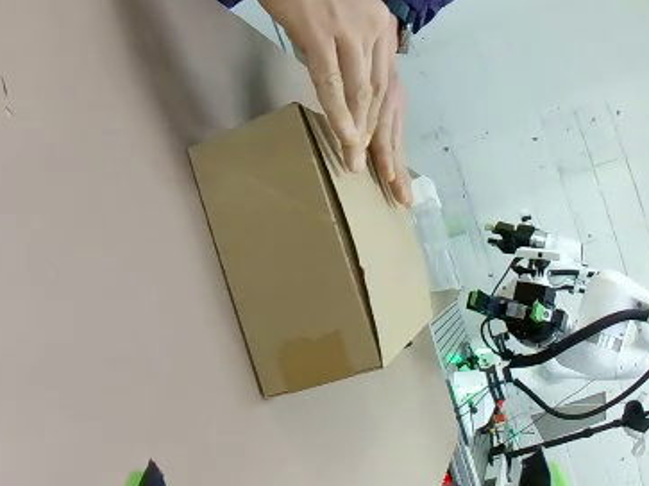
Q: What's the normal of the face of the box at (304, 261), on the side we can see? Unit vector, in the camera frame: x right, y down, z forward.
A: [-0.32, 0.02, -0.95]
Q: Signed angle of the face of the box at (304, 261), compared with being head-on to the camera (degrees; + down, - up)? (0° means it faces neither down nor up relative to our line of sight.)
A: 3
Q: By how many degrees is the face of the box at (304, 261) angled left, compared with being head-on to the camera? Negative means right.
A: 21
